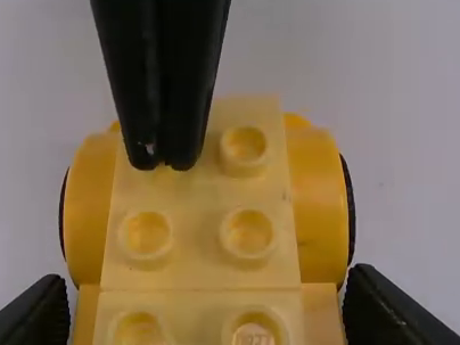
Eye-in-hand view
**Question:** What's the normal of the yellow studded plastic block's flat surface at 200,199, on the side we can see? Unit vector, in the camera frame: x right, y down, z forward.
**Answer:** x=0.02, y=-0.46, z=-0.89

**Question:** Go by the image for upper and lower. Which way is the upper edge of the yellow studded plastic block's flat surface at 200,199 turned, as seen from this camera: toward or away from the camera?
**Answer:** away

